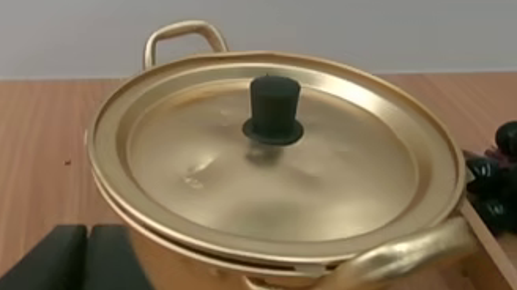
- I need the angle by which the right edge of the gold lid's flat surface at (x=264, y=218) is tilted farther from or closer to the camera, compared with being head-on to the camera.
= farther from the camera by 7°
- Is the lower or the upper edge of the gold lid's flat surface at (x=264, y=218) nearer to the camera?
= the lower edge
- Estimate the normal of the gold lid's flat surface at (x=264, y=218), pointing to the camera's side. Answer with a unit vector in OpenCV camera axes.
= [0.06, -0.84, -0.55]
